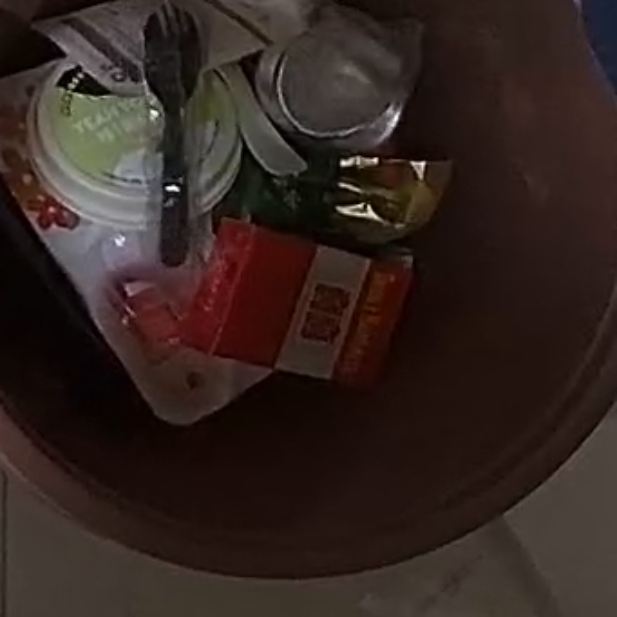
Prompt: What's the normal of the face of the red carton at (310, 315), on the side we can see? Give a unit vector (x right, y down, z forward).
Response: x=0.59, y=0.21, z=-0.78

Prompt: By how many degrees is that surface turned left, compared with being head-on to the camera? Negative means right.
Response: -37

